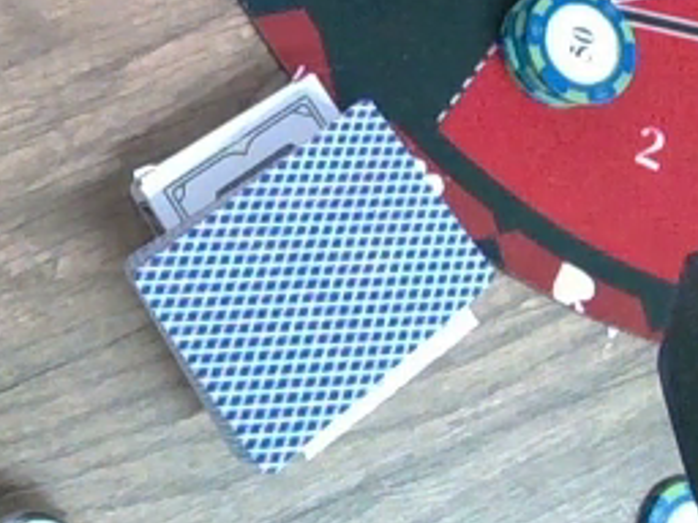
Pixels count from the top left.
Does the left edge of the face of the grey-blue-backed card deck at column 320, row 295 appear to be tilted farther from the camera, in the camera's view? no
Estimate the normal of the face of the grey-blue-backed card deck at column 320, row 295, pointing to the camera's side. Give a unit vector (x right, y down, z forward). [0.32, -0.01, -0.95]
